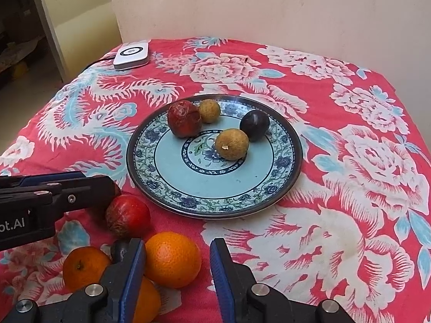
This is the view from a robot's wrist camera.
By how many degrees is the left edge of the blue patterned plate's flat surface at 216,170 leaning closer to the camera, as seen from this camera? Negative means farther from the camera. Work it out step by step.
Normal (right, down, forward): x=-0.01, y=-0.70, z=-0.72
Result: -1

